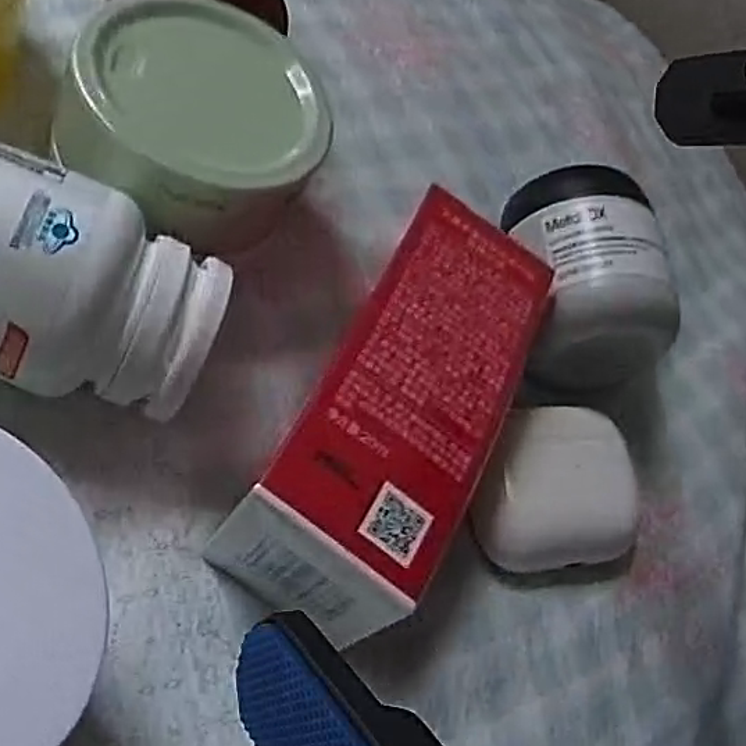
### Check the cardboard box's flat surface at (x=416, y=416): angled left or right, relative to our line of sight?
right

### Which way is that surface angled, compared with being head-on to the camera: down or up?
up

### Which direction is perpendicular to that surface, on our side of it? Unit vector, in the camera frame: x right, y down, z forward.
(0.41, -0.48, -0.78)

